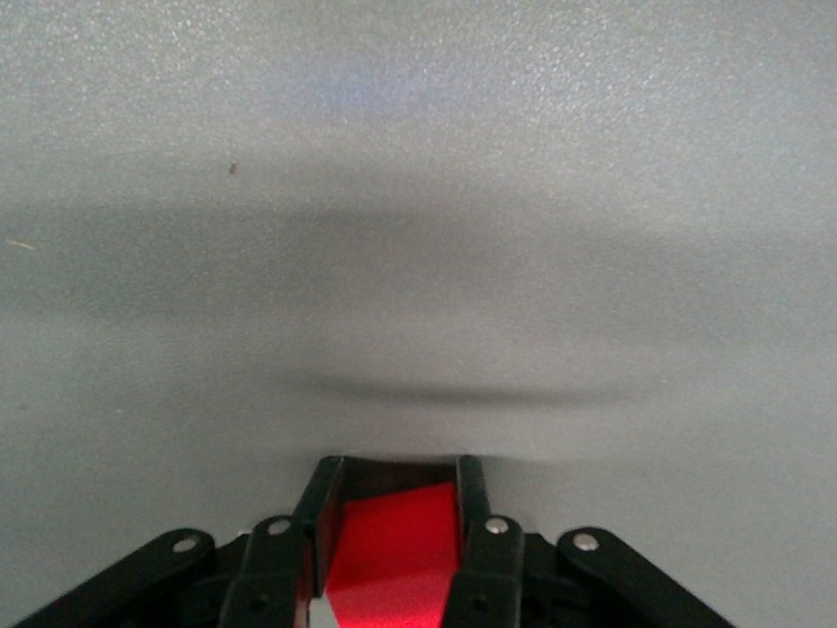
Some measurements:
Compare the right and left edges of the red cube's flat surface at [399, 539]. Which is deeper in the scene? left
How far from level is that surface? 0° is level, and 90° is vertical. 83 deg
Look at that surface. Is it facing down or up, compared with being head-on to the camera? up
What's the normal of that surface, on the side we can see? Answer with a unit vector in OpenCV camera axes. [-0.16, -0.90, -0.41]
